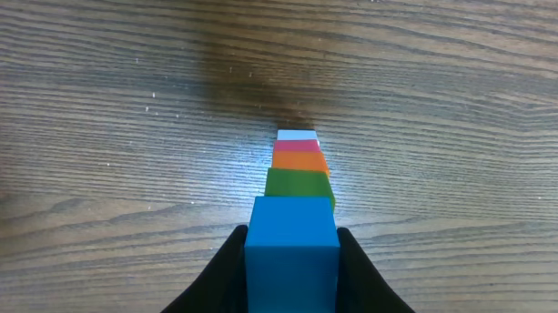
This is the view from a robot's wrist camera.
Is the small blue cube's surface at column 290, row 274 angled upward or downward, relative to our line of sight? Down
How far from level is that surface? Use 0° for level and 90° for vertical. 3°
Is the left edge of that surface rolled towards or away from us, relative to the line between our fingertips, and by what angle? 6° towards
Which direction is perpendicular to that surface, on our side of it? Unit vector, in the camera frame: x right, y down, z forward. x=-0.02, y=0.26, z=-0.97
